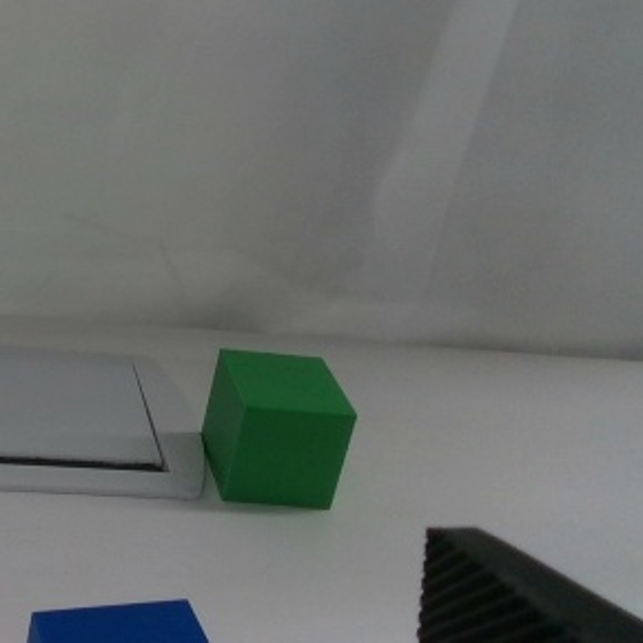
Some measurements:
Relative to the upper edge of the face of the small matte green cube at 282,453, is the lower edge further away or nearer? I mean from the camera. Further away
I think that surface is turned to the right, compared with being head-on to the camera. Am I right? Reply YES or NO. YES
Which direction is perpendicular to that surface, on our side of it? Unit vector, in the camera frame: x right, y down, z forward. (0.27, 0.47, -0.84)
